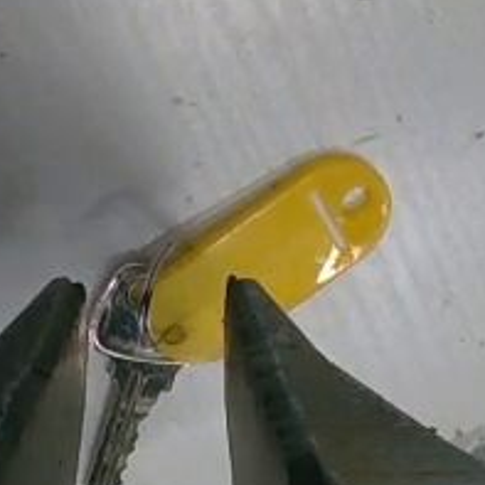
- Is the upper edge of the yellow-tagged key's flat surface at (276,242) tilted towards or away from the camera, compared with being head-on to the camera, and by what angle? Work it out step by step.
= Normal (right, down, forward): x=0.33, y=0.43, z=-0.84
Result: towards by 27 degrees
